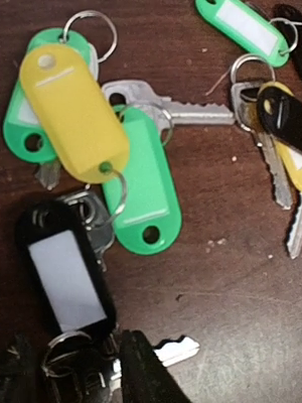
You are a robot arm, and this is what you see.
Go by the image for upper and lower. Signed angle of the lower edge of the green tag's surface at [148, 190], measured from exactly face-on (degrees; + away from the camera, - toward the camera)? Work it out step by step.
Normal (right, down, forward): [0.29, -0.01, -0.96]
Result: -3
